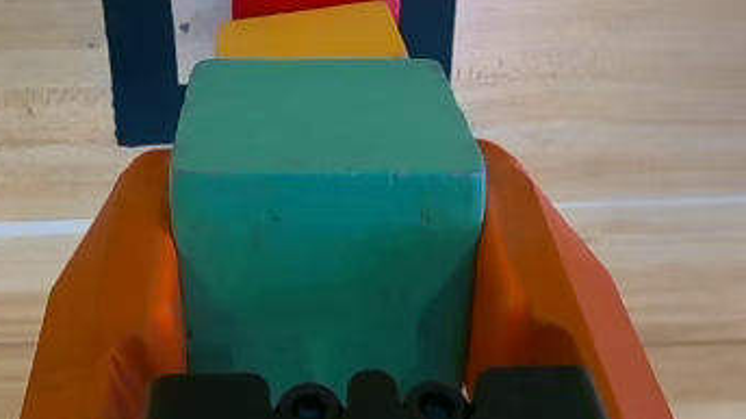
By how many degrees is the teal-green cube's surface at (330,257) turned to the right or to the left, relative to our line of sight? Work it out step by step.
Normal (right, down, forward): (0.10, 0.46, -0.88)
Result: right by 3 deg
